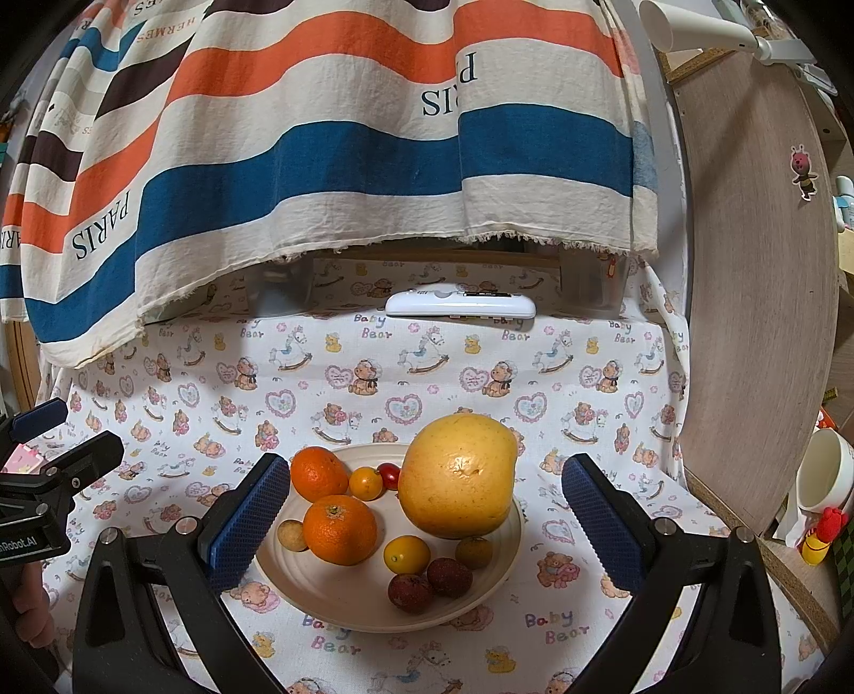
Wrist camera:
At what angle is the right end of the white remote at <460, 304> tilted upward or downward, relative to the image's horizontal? Downward by 2°
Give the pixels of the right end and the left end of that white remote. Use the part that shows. <535, 307> and <385, 303>
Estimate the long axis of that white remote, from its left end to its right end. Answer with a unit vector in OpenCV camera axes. x=0.99, y=0.04, z=-0.16
